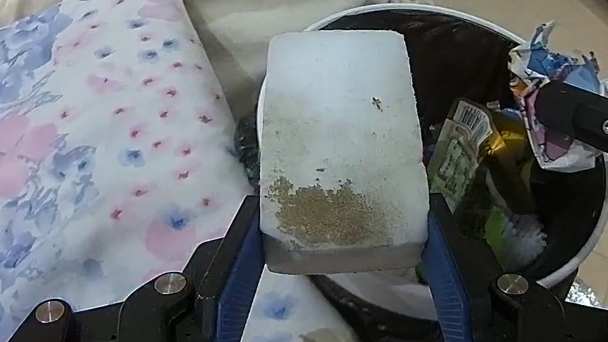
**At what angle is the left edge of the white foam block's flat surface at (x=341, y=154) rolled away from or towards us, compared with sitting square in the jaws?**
2 degrees towards

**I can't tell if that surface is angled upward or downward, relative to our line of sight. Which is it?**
up

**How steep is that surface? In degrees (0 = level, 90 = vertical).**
9 degrees

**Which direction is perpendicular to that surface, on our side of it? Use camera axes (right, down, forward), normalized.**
[-0.03, -0.43, -0.90]

